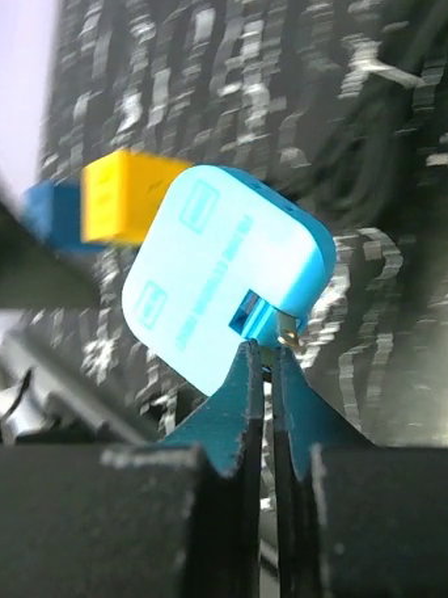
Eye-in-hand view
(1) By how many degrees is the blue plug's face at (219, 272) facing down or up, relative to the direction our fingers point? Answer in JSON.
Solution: {"direction": "up", "degrees": 39}
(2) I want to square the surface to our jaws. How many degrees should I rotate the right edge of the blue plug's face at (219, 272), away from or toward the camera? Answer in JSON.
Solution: {"turn": "away", "degrees": 20}
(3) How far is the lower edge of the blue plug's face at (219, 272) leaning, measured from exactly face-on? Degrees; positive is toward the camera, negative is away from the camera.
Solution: -10
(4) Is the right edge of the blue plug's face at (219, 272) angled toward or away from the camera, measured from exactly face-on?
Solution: toward
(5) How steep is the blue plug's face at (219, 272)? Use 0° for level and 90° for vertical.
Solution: 28 degrees
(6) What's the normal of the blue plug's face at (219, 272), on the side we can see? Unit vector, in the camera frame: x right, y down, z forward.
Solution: (-0.43, 0.20, -0.88)
